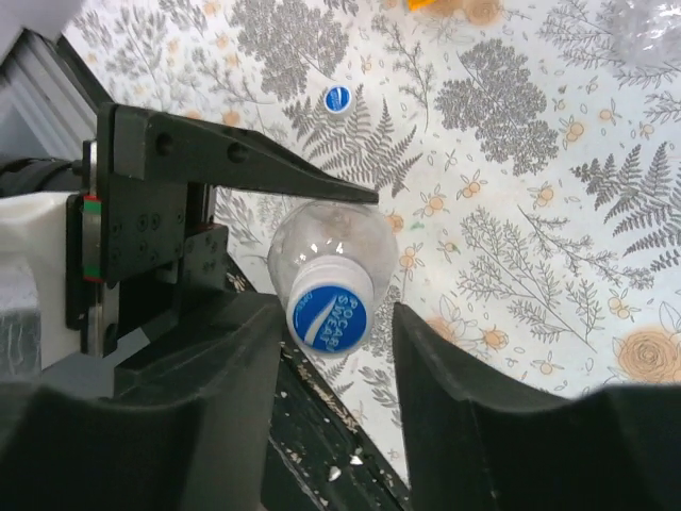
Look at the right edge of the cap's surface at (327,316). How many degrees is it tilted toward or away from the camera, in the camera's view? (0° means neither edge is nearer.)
7° toward
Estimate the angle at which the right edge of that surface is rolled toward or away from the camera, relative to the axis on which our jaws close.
4° toward
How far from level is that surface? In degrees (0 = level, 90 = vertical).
22°
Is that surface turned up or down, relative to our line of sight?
Down
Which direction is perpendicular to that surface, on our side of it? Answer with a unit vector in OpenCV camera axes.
(-0.07, 0.25, -0.97)
